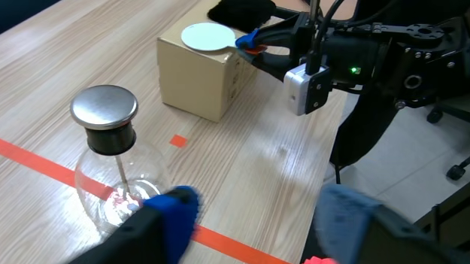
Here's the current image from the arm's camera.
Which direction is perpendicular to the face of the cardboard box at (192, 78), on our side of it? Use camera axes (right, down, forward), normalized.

(-0.40, 0.59, -0.71)

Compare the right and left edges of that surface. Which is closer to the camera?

The right edge.

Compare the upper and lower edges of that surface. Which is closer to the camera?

The upper edge.

